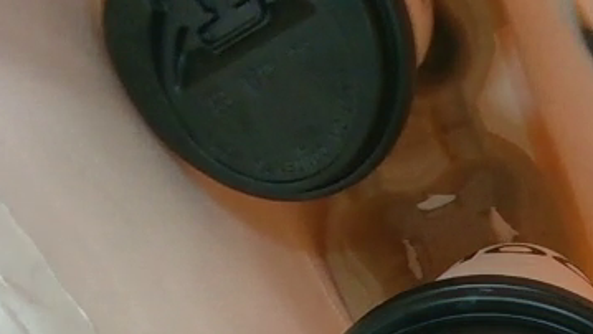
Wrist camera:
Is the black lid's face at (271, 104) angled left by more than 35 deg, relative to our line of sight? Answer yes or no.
No.
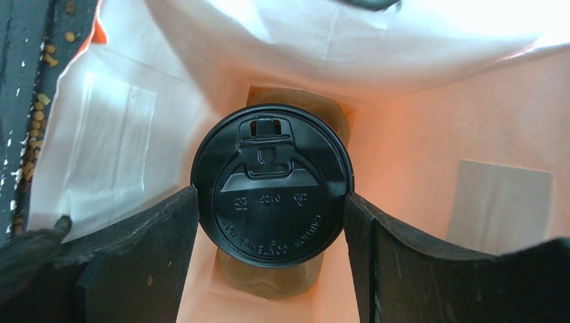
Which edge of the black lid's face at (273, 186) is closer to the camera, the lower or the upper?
The upper edge.
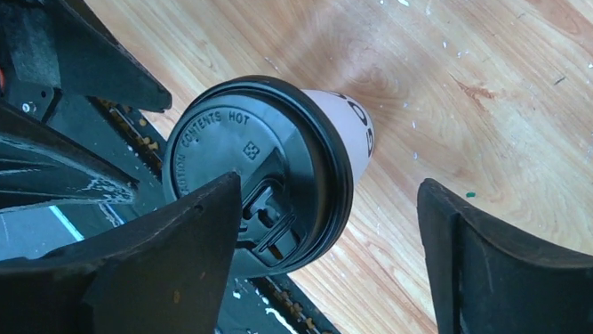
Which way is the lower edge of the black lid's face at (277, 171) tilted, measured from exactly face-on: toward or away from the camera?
Away from the camera.
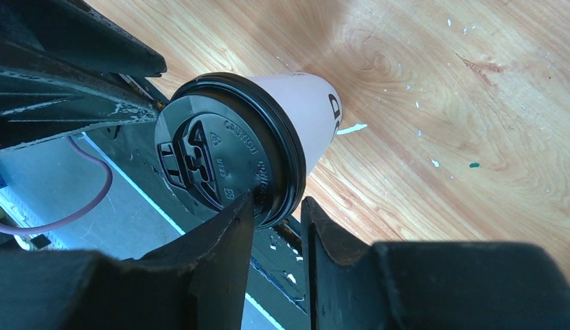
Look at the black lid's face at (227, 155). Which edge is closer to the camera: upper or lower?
The upper edge.
